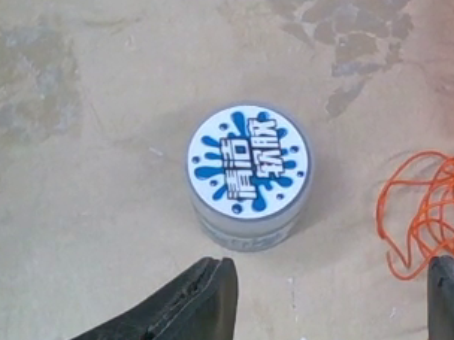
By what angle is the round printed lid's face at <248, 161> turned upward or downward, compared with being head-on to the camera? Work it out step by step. Normal (right, down, forward): (-0.03, -0.30, -0.95)
Result: 18° up
